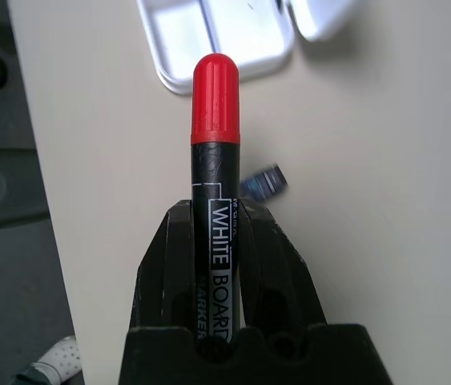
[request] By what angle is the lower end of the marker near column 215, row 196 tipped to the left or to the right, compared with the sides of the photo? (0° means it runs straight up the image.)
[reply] 1 degree to the right
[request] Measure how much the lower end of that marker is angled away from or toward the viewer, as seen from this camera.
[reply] 3 degrees toward the viewer
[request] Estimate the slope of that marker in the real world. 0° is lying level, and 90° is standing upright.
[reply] 2 degrees
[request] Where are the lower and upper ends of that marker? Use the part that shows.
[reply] column 216, row 341 and column 213, row 54
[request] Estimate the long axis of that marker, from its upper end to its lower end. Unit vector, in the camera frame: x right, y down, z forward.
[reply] (0.01, 1.00, -0.06)
